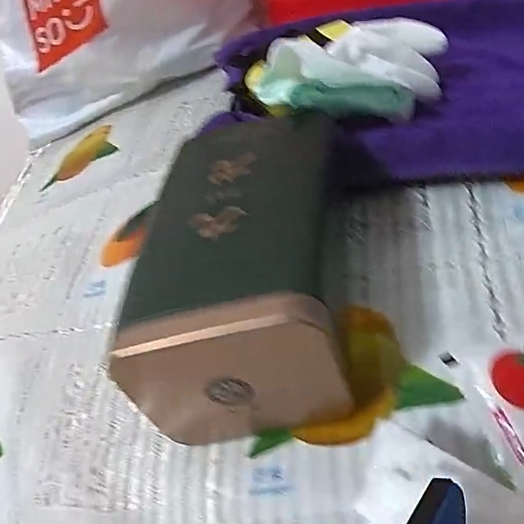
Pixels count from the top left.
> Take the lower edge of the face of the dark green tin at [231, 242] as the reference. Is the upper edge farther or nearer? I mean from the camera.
Farther.
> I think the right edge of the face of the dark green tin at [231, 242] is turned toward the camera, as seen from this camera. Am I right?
Yes.
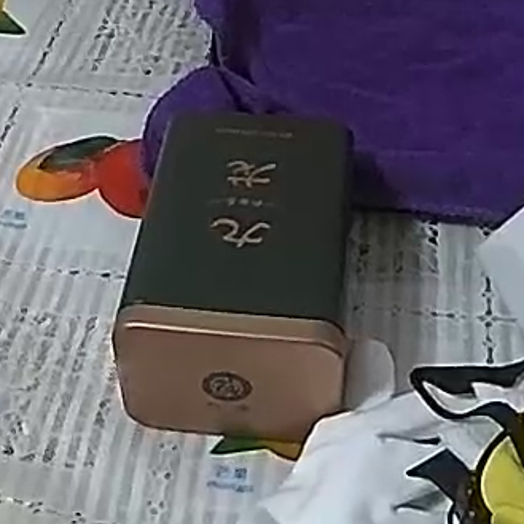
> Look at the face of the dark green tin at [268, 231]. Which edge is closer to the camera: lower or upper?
Lower.
